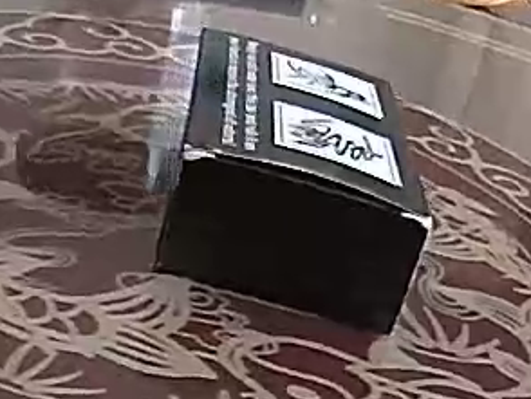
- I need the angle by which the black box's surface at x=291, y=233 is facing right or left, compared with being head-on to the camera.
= 0 degrees
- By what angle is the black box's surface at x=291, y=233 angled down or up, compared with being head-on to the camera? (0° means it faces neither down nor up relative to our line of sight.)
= down by 26 degrees
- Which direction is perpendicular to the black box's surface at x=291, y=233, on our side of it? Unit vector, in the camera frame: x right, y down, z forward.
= [-0.02, 0.42, -0.91]
